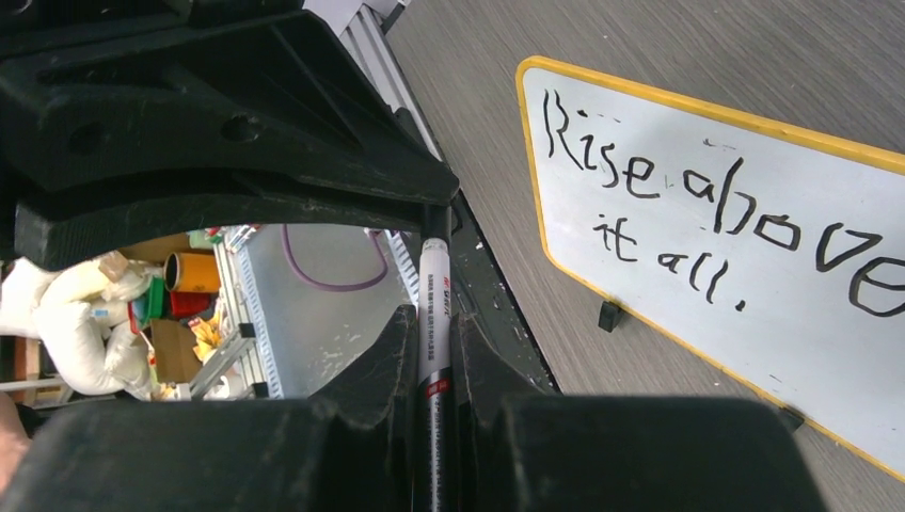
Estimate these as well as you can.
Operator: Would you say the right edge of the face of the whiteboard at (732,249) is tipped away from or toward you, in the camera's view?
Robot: toward
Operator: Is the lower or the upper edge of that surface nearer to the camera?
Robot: upper
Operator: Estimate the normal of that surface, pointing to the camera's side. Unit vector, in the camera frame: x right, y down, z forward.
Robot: (-0.73, 0.62, -0.29)
